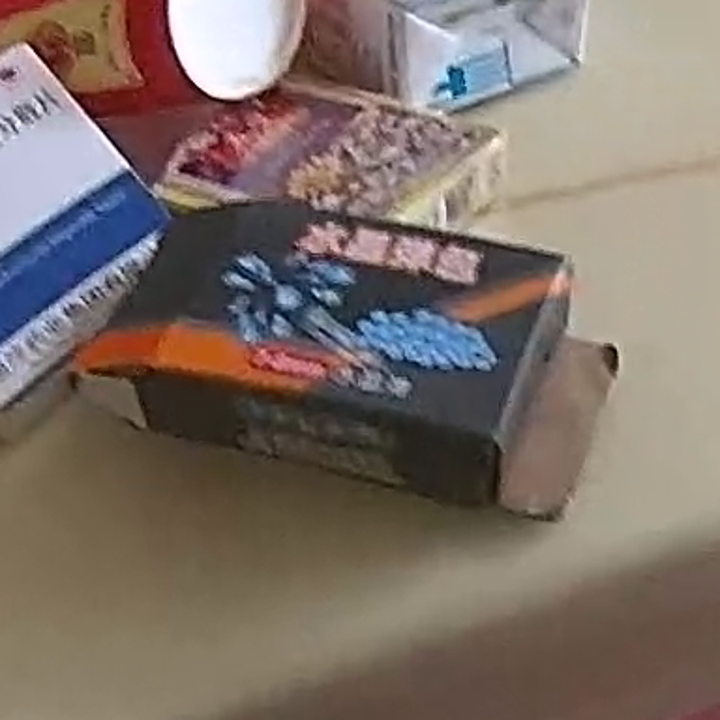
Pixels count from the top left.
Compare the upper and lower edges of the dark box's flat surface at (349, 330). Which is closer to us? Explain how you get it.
Normal (right, down, forward): x=-0.06, y=-0.63, z=-0.77
Result: lower
